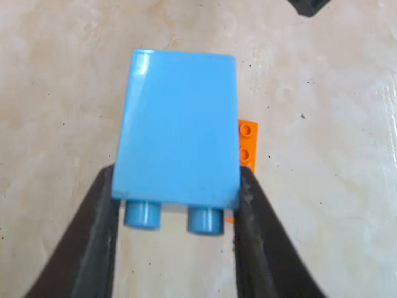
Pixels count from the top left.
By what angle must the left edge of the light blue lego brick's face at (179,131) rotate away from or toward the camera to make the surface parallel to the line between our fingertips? turn it 1 degree away from the camera
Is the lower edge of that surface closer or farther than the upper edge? closer
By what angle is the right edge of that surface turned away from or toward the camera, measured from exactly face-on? 1 degree away
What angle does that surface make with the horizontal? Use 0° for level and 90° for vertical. 11 degrees
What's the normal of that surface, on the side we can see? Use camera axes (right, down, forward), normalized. [0.07, -0.23, -0.97]
